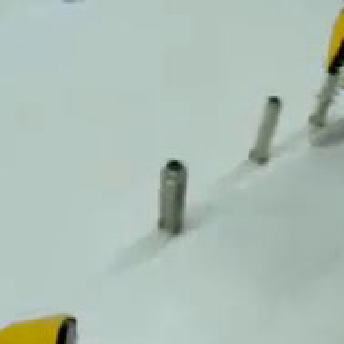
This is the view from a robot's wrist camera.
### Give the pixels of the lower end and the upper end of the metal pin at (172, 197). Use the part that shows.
(170, 233) and (175, 161)

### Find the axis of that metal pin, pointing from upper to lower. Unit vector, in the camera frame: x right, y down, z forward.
x=-0.05, y=0.70, z=0.71

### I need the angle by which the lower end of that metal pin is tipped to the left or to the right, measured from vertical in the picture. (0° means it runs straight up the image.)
4° left

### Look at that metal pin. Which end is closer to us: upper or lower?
Upper

